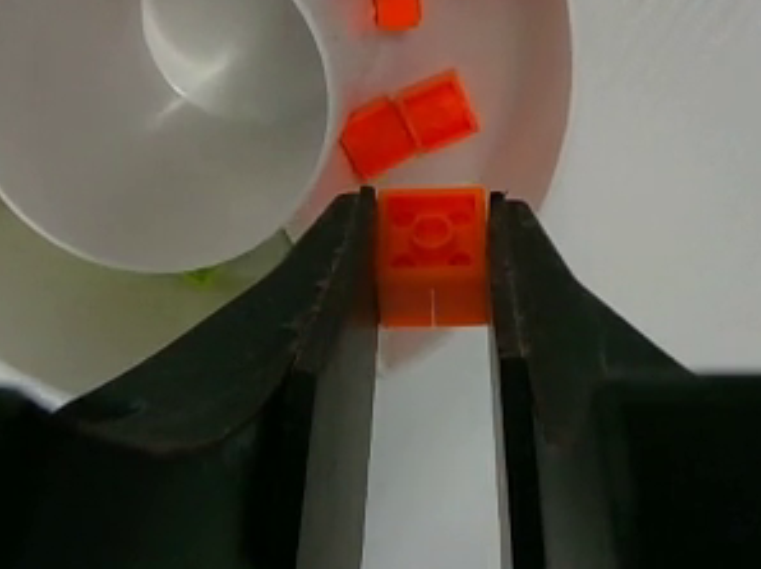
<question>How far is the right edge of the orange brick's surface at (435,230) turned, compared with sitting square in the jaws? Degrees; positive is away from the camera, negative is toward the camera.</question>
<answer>-4</answer>
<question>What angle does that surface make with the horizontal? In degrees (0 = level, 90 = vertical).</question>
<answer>44 degrees</answer>
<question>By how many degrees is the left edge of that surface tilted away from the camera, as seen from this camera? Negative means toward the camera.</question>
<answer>7</answer>
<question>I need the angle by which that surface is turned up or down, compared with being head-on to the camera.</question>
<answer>up by 23 degrees</answer>
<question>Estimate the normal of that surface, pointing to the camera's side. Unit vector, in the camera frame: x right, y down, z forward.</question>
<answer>[-0.16, -0.34, -0.93]</answer>
